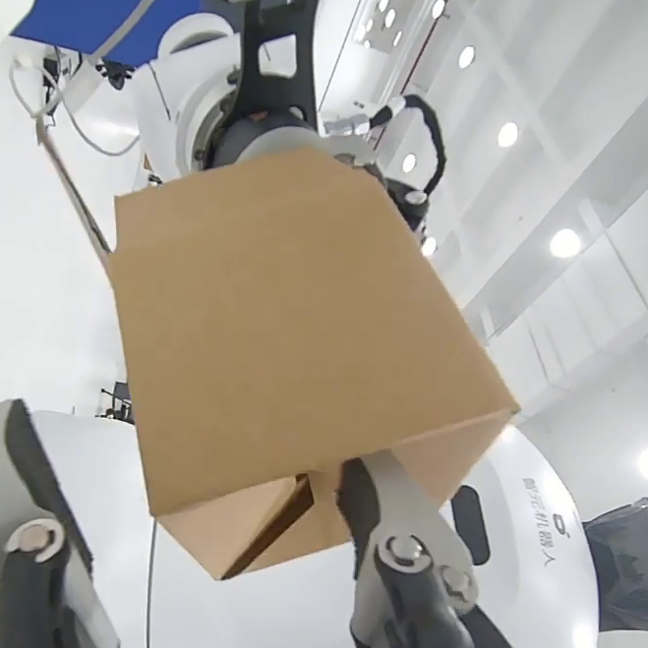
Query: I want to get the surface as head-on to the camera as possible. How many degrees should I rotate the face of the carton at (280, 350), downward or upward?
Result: Turn it 34 degrees downward
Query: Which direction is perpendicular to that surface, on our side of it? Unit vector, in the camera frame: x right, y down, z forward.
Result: (0.03, -0.60, -0.80)
